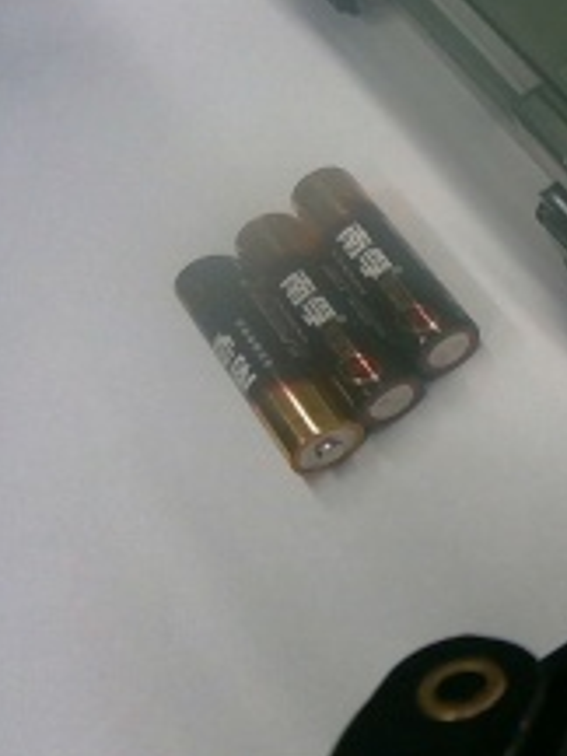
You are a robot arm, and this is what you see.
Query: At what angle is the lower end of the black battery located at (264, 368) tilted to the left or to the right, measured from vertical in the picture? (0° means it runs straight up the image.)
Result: right by 38°
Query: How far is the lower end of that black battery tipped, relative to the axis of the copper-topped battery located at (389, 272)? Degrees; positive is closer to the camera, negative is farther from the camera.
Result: 0
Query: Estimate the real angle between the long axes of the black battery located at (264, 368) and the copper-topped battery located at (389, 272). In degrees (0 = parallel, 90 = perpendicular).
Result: 2°
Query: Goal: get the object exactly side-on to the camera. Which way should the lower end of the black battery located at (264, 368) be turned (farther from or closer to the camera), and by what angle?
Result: turn it farther from the camera by 36°
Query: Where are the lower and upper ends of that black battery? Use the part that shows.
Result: (336, 462) and (186, 266)
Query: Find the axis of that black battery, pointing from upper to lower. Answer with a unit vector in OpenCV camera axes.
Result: (0.46, 0.68, -0.57)
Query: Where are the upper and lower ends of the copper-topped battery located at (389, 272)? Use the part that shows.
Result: (309, 174) and (462, 361)
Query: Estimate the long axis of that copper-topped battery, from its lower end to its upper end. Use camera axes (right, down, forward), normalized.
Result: (-0.44, -0.70, 0.56)
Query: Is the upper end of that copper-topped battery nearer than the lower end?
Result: no
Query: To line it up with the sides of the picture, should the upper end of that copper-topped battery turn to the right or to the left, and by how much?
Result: turn it right by 39°
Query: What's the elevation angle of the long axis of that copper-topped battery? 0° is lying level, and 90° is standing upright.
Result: 2°
